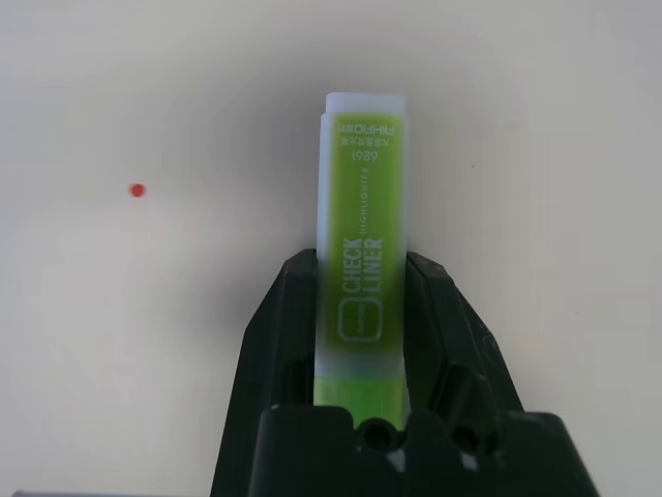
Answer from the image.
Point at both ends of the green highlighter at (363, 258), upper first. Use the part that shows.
(370, 93) and (356, 425)

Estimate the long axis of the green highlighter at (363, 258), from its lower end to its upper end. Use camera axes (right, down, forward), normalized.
[0.04, -1.00, 0.01]

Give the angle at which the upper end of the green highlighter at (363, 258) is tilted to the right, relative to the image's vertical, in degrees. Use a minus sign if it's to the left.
2

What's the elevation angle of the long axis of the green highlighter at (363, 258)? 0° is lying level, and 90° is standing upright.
1°

